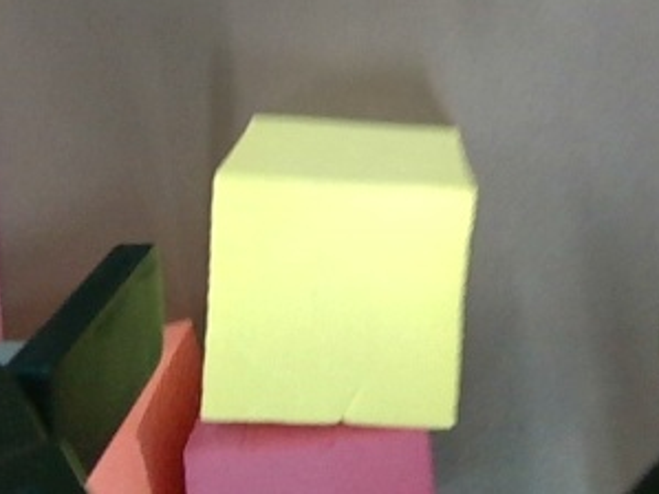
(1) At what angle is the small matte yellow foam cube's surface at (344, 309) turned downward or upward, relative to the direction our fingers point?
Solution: 1° up
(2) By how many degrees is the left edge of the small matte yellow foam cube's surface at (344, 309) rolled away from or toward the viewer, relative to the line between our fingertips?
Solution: 6° toward
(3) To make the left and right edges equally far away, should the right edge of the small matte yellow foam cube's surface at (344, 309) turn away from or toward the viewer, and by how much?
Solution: turn it 1° away from the viewer
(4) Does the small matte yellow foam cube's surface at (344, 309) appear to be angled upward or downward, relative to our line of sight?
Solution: down
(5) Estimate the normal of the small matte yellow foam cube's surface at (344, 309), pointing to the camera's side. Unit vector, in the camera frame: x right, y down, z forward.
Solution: x=-0.04, y=0.37, z=-0.93
